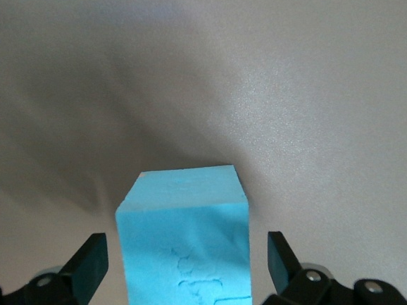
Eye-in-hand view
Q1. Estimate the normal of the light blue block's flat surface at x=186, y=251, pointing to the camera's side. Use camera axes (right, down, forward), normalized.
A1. [0.04, 0.24, -0.97]

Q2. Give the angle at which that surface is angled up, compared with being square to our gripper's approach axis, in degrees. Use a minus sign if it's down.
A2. -4

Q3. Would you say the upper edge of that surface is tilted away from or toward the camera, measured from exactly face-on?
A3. toward

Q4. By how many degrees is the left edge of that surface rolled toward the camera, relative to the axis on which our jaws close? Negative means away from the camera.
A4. 2

